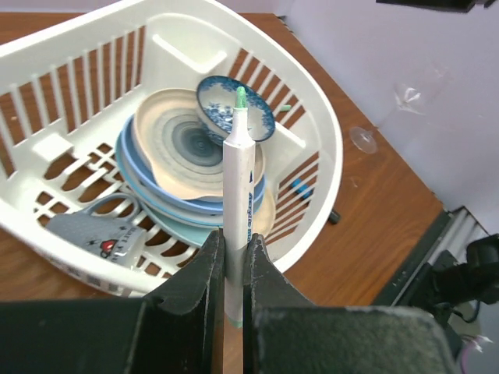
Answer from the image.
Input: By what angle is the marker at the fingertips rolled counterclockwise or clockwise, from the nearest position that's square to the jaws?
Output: 3 degrees CW
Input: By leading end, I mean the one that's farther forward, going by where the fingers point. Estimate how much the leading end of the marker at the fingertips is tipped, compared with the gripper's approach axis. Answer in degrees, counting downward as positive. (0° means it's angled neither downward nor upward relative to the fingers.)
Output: -61
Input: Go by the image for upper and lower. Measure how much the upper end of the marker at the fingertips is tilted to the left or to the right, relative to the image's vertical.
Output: 2 degrees right
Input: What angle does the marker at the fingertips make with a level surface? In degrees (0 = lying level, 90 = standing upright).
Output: 48 degrees
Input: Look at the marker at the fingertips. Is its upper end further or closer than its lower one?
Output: closer
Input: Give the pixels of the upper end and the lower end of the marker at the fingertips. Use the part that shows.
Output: 242,86 and 232,326
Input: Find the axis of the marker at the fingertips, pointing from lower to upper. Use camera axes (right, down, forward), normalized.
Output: x=0.05, y=-0.94, z=-0.33
